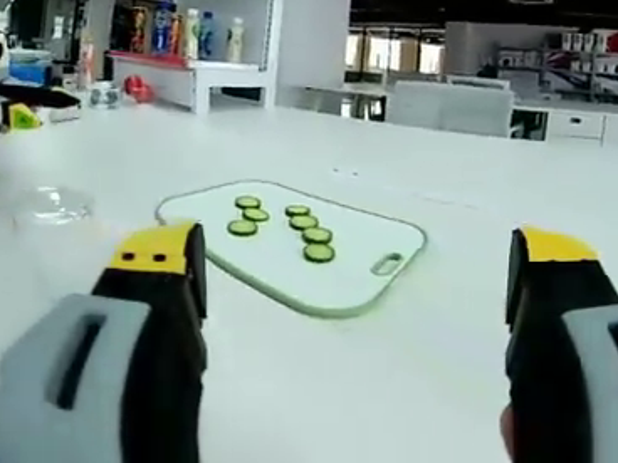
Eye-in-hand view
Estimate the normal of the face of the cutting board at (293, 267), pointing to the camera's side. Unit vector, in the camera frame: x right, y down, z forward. (0.05, -0.89, -0.46)
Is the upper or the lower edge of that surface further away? The upper edge.
